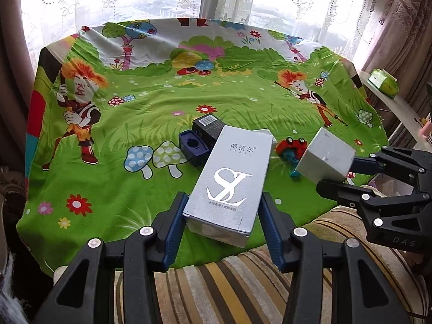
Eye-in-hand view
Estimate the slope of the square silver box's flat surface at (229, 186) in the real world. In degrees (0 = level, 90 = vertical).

11 degrees

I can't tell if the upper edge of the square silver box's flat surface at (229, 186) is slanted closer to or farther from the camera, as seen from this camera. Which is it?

farther

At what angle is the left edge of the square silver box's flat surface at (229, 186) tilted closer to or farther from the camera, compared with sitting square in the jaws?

2 degrees farther

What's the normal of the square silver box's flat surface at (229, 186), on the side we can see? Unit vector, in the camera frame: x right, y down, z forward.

x=-0.05, y=-0.61, z=-0.79

